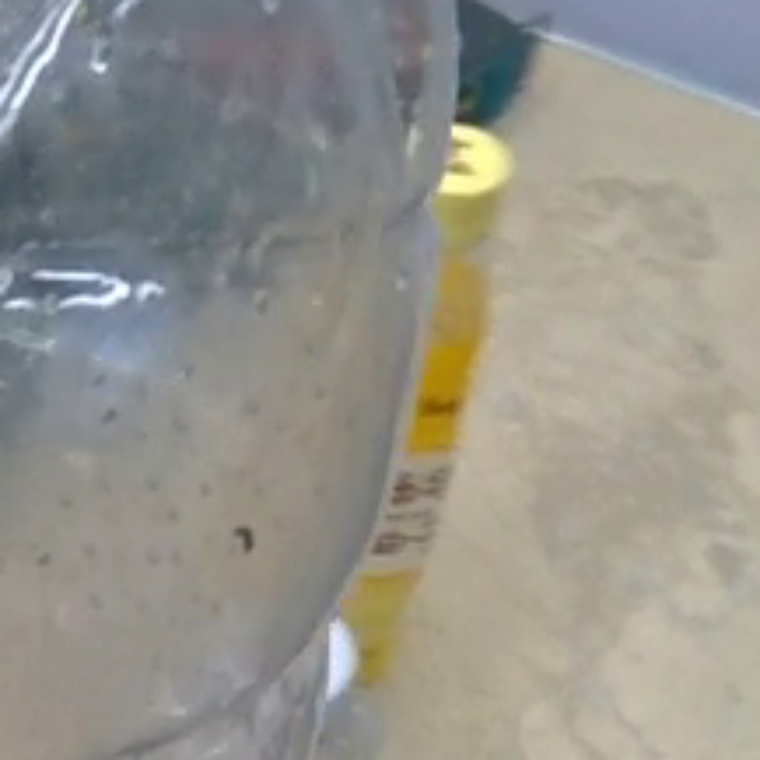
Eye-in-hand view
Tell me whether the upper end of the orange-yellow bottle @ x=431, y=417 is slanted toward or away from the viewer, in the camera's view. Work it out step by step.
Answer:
Ends: upper x=498, y=130; lower x=368, y=684
Axis, lower to upper (right, down, forward): x=0.14, y=-0.80, z=-0.59
Result: Toward
